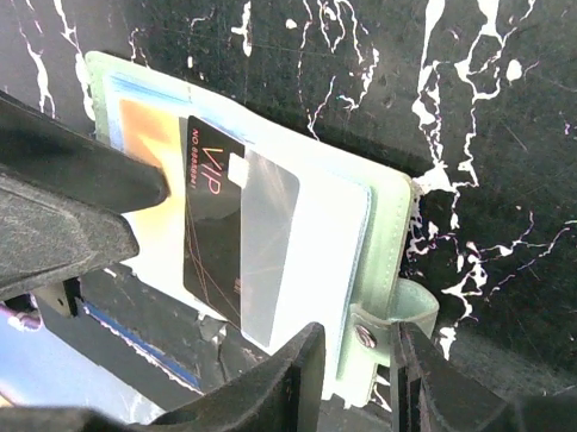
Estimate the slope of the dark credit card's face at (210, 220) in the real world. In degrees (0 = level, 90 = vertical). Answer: 3 degrees
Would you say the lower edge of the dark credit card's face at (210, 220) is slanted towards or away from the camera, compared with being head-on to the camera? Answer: away
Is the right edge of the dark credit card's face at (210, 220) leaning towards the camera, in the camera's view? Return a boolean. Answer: true
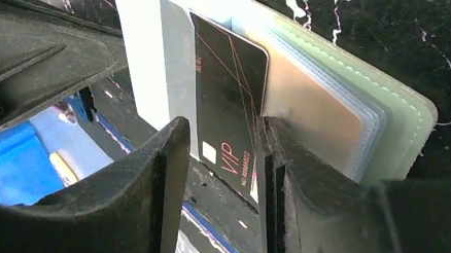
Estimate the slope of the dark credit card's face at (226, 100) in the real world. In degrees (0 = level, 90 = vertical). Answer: 3 degrees
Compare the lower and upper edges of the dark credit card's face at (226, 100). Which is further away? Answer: lower
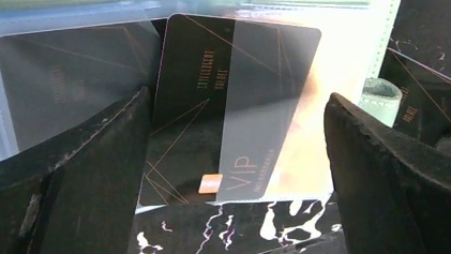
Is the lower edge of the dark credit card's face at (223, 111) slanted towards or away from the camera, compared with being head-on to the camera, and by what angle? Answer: 38 degrees away
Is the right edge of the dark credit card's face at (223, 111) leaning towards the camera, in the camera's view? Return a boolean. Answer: false
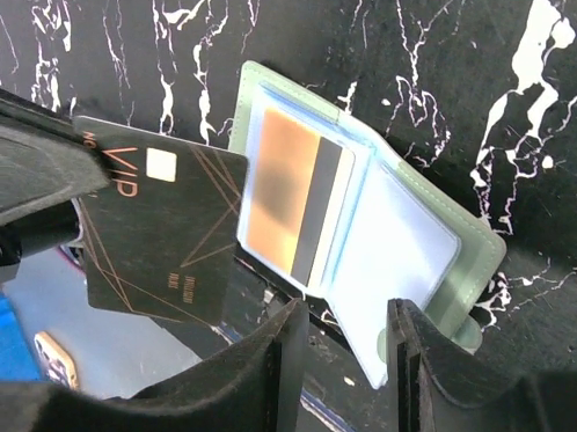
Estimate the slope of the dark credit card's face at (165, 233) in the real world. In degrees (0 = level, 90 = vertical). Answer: 38 degrees
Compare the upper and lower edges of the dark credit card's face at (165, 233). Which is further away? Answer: lower
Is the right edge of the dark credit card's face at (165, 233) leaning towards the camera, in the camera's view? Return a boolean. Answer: true
